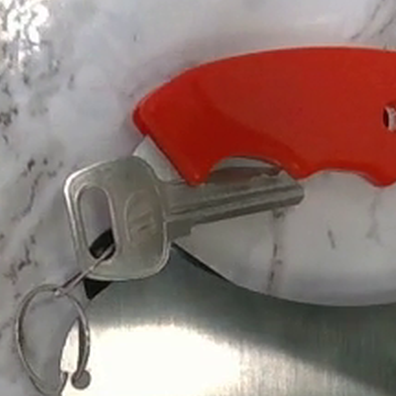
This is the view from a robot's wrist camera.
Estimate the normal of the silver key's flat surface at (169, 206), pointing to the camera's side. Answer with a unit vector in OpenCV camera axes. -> (0.32, -0.10, -0.94)
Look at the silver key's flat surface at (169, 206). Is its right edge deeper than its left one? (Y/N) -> Y
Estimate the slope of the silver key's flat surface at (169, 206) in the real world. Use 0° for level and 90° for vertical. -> 8 deg
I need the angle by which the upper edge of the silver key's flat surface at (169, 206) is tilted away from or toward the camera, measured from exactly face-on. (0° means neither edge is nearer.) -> 6 deg away
